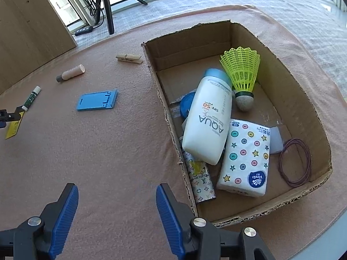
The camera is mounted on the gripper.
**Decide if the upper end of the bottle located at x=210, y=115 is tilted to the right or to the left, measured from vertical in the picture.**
To the right.

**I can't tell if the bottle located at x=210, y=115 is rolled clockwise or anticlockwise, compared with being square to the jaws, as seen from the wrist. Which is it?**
Clockwise.

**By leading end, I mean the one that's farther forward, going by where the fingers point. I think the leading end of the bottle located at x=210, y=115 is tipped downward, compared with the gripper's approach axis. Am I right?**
No.

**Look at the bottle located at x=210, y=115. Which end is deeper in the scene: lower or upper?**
The upper end.

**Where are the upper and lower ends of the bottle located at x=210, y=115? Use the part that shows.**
x=216, y=69 and x=200, y=161

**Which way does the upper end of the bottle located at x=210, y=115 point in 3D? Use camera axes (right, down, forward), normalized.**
(0.28, -0.75, 0.60)

